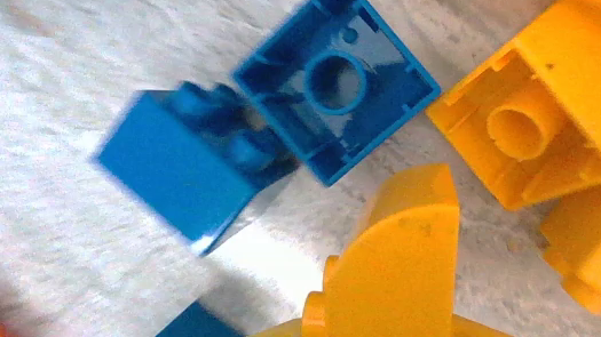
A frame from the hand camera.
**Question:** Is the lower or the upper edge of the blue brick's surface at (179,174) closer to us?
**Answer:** the upper edge

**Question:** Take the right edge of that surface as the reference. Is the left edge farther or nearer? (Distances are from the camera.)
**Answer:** farther

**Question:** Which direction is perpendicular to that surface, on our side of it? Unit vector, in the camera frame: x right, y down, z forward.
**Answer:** [-0.28, 0.18, -0.94]

